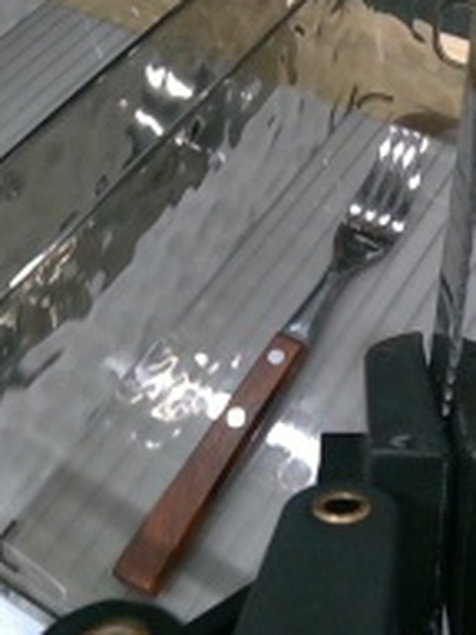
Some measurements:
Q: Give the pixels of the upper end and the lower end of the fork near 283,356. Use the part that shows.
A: 429,139 and 130,586
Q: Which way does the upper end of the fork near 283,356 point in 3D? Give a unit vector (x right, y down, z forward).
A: [0.53, -0.72, 0.44]
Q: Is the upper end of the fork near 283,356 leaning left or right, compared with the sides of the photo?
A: Right.
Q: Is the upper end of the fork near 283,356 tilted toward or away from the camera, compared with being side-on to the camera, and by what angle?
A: Away by 30 degrees.
